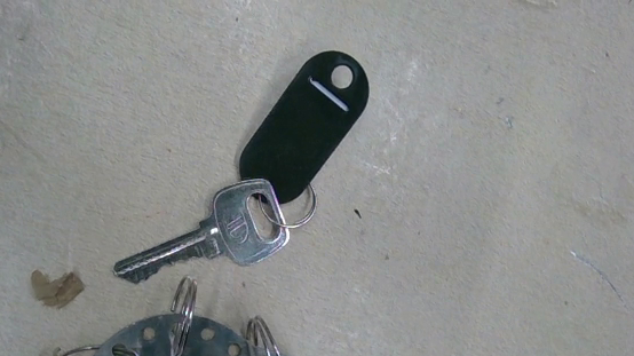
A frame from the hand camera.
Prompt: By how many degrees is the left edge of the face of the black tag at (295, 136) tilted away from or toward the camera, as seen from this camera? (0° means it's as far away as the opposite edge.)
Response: 7° toward

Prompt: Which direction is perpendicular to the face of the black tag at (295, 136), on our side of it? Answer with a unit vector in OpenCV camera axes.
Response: x=0.16, y=0.09, z=-0.98

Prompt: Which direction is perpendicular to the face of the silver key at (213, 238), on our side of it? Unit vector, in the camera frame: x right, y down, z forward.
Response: x=0.29, y=0.02, z=-0.96

